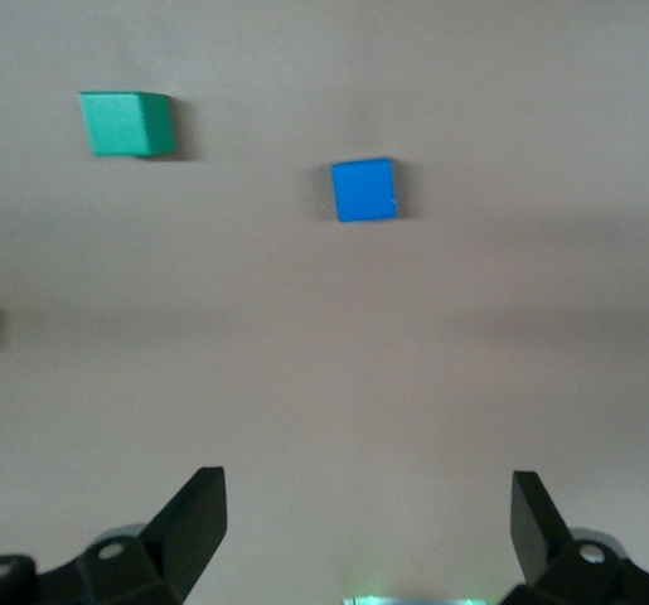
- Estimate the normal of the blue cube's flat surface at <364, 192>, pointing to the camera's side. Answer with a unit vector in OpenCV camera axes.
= x=-0.15, y=0.34, z=-0.93
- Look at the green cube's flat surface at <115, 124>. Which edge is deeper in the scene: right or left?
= The left edge
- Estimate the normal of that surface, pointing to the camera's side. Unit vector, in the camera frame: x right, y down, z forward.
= x=-0.16, y=0.35, z=-0.92
